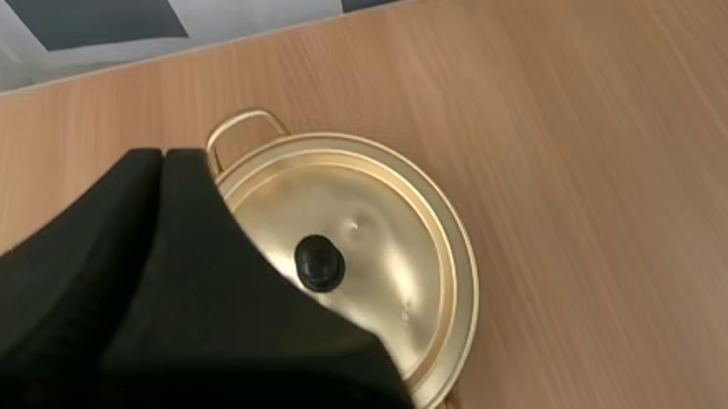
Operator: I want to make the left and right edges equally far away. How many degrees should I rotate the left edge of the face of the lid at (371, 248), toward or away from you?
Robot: Turn it toward me by 5 deg.
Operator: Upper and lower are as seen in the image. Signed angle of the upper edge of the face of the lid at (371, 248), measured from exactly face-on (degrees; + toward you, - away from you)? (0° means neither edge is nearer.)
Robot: -14
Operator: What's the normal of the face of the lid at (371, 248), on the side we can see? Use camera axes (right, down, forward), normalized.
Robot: x=-0.10, y=-0.30, z=-0.95
